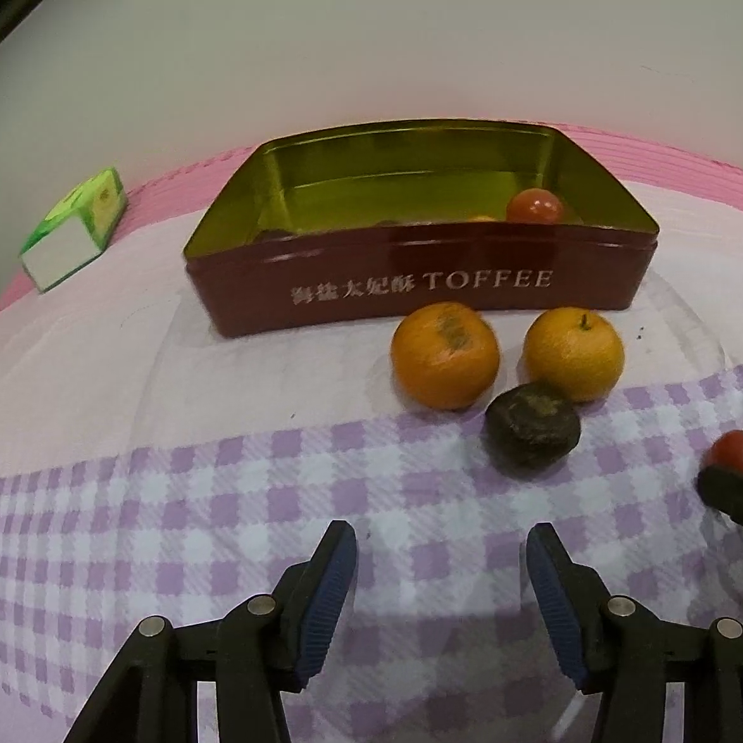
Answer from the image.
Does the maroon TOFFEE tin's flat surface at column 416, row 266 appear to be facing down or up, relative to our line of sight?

Down

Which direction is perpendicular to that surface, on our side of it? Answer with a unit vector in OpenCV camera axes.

[0.01, 0.76, -0.66]

